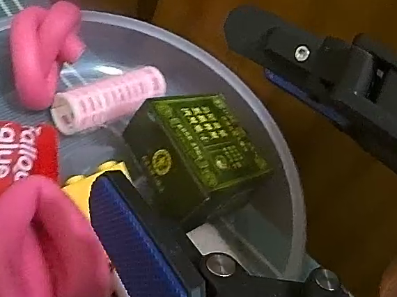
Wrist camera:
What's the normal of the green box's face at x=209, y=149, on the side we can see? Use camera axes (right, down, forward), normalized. (0.47, -0.62, -0.62)
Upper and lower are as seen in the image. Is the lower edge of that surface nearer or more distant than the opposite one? Nearer.
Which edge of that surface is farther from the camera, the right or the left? The right edge.
